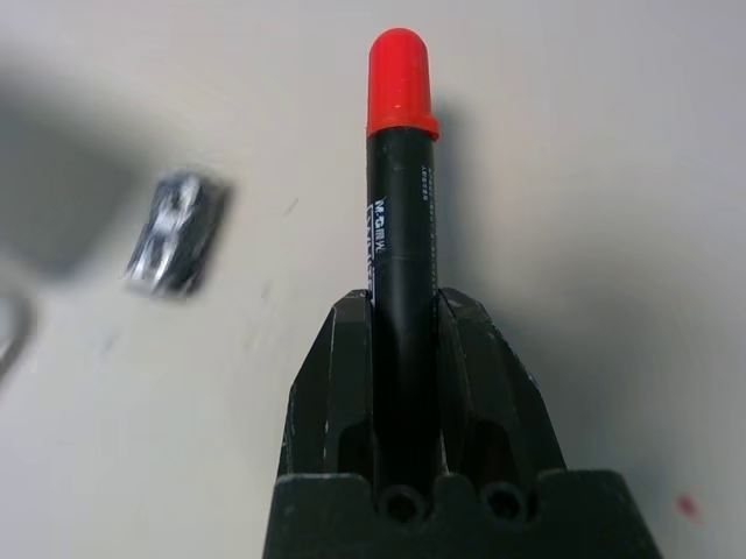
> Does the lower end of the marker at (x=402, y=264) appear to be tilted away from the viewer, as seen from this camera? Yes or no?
No
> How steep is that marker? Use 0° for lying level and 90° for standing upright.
1 degree
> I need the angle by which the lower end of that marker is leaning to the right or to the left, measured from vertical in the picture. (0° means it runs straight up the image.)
1 degree right
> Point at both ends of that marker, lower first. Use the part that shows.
(x=405, y=494) and (x=397, y=29)
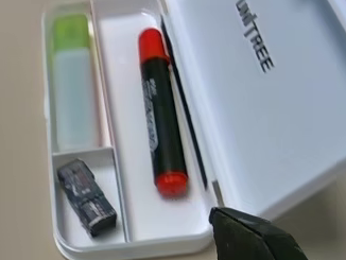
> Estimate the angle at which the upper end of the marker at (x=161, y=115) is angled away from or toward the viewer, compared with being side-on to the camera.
41 degrees away
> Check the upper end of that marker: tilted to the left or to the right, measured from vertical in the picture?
Left
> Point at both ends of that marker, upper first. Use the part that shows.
(x=148, y=29) and (x=174, y=197)
